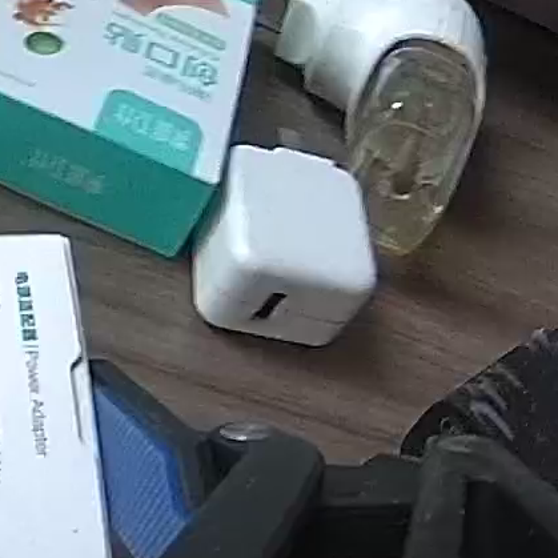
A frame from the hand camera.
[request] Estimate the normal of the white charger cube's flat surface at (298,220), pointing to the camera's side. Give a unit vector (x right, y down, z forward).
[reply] x=0.43, y=-0.53, z=-0.73
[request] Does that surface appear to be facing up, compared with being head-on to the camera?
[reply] Yes
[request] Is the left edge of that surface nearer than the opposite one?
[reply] Yes
